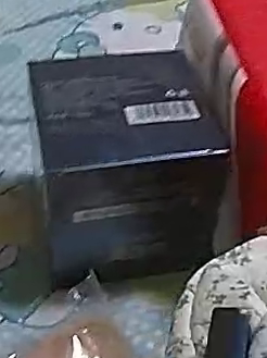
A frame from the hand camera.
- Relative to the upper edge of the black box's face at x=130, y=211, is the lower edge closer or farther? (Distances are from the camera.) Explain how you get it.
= Normal (right, down, forward): (0.21, 0.64, -0.74)
Result: farther
